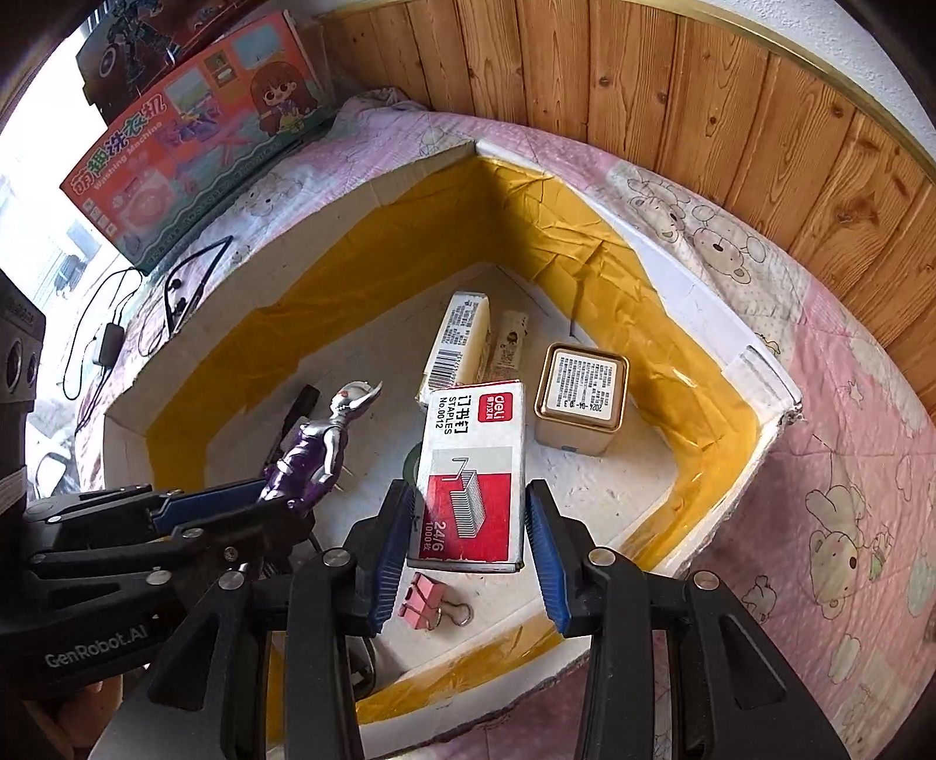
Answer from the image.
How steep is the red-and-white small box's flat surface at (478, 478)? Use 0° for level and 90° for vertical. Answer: 16 degrees.
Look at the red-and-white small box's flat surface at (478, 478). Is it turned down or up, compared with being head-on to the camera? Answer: Up.
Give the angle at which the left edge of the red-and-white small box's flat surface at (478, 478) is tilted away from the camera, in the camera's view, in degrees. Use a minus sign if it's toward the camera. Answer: 15
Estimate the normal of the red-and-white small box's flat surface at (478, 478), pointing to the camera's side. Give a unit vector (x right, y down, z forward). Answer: x=-0.27, y=-0.61, z=-0.75
